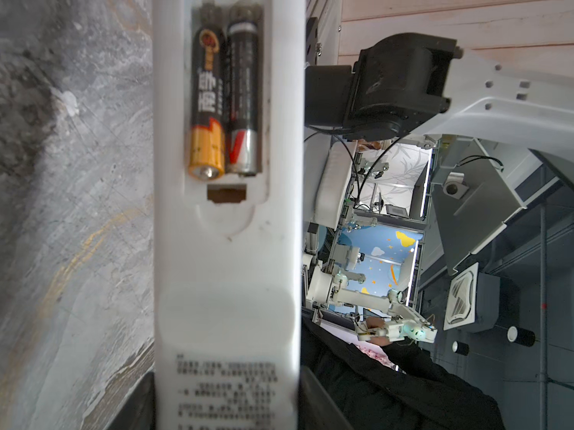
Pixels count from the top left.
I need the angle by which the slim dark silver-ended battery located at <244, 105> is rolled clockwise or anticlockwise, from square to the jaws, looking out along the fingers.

Anticlockwise by 1°.

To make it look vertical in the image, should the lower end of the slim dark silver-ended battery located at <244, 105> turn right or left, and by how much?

Turn it left by 1°.

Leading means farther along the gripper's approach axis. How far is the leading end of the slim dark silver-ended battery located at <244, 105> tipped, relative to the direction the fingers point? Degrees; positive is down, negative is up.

-65

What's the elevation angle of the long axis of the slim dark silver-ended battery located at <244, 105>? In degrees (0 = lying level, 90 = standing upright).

13°.

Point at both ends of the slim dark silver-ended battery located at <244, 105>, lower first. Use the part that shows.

<245, 175> and <243, 19>

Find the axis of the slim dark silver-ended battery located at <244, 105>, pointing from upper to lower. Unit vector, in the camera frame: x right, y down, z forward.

(0.01, 1.00, -0.05)

